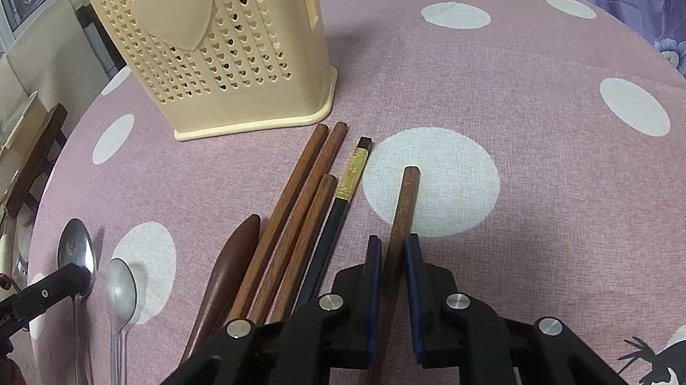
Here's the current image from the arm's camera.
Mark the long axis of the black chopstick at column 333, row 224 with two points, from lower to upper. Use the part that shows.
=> column 302, row 310 and column 367, row 137
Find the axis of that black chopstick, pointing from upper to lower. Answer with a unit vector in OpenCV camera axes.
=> (-0.32, 0.83, -0.45)
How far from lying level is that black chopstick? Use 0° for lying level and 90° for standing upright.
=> 1 degree
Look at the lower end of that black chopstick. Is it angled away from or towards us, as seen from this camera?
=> towards
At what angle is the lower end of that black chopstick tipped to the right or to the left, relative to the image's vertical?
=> 20 degrees left
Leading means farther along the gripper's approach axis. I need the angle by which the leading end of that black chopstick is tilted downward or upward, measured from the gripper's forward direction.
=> 40 degrees up
